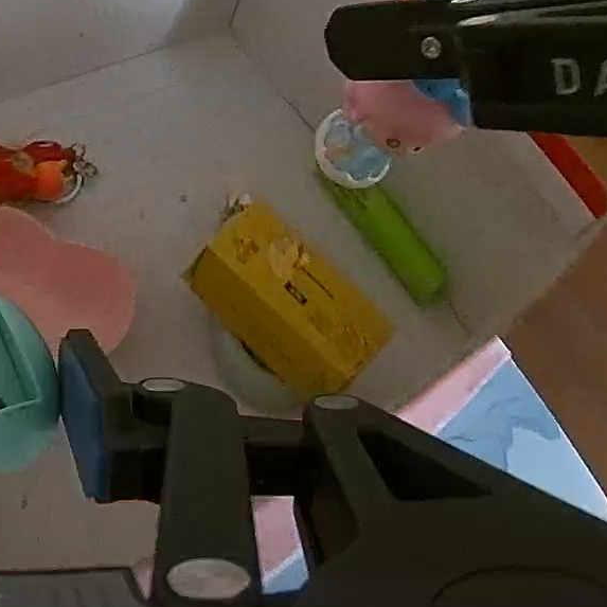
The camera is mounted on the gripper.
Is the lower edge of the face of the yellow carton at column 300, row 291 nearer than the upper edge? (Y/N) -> Y
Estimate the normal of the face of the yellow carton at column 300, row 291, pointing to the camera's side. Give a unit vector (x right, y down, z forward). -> x=0.33, y=-0.42, z=-0.84
